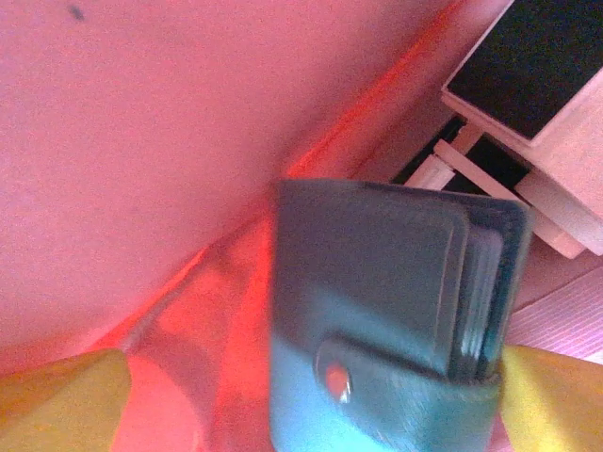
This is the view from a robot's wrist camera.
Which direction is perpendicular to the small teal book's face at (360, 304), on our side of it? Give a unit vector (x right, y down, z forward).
[-0.69, 0.02, -0.72]

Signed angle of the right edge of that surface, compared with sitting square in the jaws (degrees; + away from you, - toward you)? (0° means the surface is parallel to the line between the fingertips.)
-43

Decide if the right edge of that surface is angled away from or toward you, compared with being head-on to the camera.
toward me

